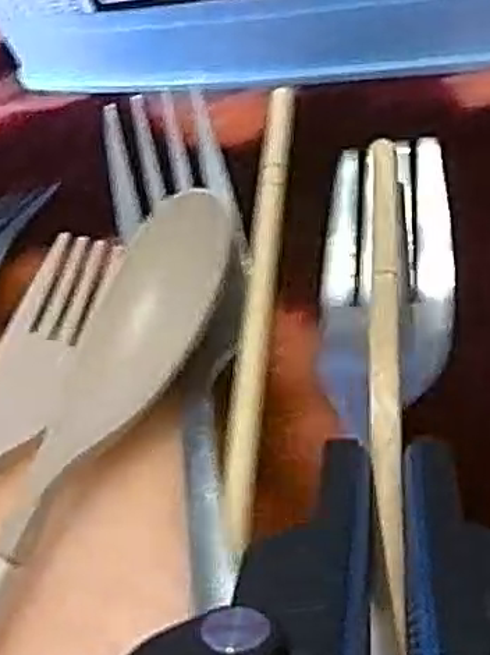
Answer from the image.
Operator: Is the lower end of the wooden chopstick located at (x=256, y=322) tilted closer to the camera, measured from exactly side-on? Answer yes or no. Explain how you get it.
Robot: Ends: lower (x=233, y=557); upper (x=285, y=86)
Axis, upper to lower (right, down, forward): x=-0.10, y=0.84, z=-0.53
Result: yes
